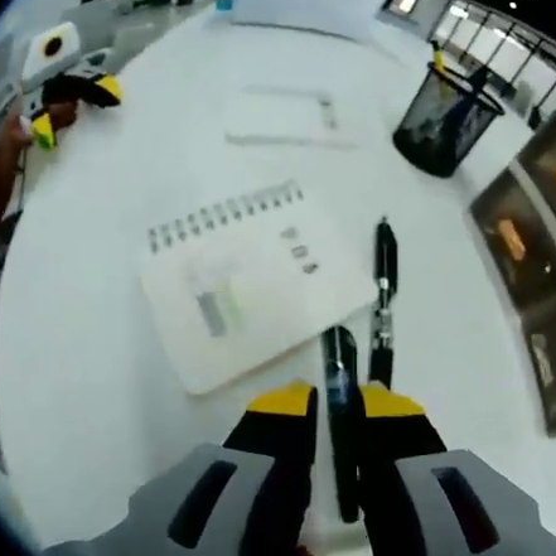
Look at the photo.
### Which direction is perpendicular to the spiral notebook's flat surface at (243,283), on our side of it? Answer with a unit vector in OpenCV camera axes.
[0.11, -0.42, -0.90]

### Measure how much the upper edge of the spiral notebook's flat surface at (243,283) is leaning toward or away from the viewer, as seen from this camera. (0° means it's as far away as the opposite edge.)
24° away from the viewer

